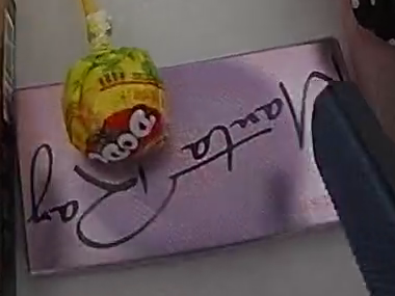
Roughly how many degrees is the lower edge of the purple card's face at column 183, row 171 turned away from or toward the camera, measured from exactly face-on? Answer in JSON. {"direction": "toward", "degrees": 7}
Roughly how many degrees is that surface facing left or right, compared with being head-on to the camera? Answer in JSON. {"direction": "right", "degrees": 3}
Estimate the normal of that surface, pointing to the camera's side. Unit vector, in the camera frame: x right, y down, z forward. x=0.06, y=-0.16, z=-0.99
